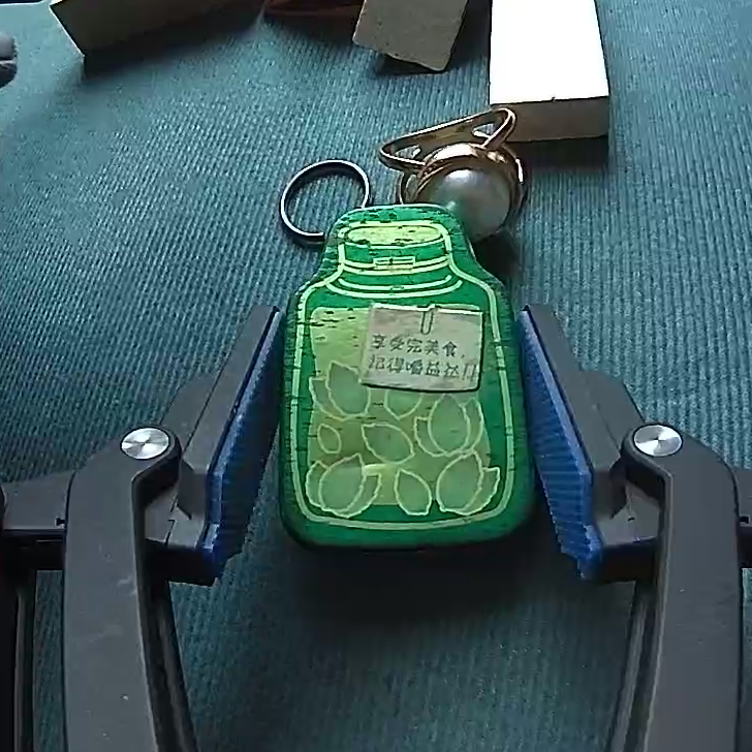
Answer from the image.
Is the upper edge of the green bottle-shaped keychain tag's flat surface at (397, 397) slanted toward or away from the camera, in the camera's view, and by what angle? 14° away from the camera
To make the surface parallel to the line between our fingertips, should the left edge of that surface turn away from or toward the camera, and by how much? turn it 2° toward the camera
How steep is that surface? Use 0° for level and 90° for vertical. 12°
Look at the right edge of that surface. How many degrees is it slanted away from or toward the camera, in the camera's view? 2° toward the camera
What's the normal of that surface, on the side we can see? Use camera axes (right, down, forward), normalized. [-0.07, -0.27, -0.96]
